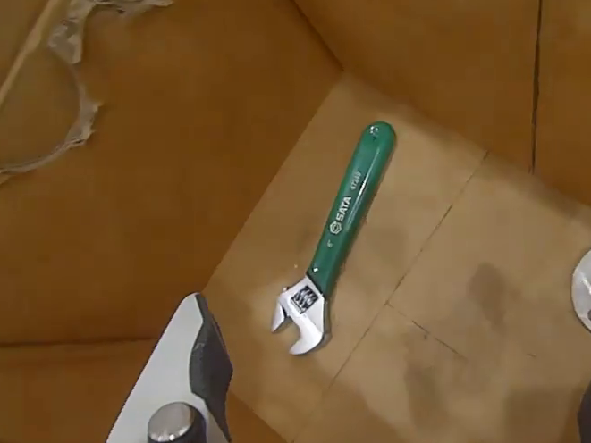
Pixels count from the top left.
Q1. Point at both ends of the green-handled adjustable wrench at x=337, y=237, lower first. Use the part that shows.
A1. x=288, y=353 and x=386, y=122

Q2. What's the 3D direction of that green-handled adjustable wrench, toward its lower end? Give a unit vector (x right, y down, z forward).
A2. [-0.39, 0.92, 0.02]

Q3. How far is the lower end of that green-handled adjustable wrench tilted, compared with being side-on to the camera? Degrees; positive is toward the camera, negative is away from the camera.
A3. -1

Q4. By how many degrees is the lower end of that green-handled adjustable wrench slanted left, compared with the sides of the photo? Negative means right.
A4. 23

